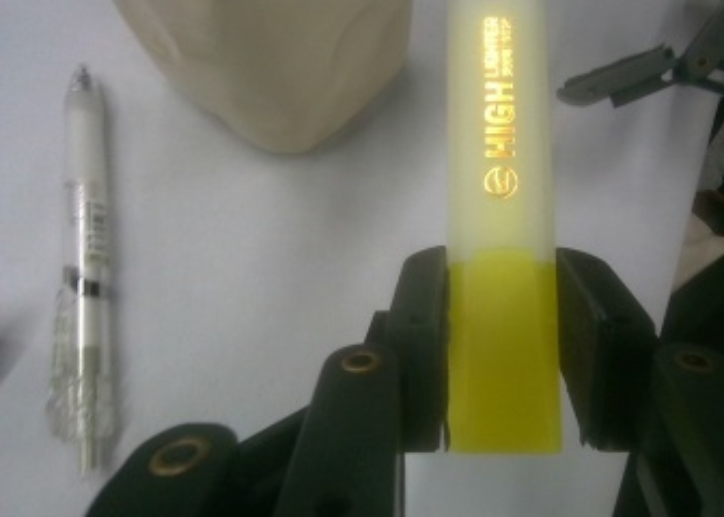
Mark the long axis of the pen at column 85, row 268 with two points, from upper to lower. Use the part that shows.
column 87, row 67 and column 81, row 474
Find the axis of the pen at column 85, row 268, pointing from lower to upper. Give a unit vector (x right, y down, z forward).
(-0.17, -0.92, 0.35)
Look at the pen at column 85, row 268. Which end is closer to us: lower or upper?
Lower.
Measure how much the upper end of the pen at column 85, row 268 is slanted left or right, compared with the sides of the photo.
Right by 1 degree.
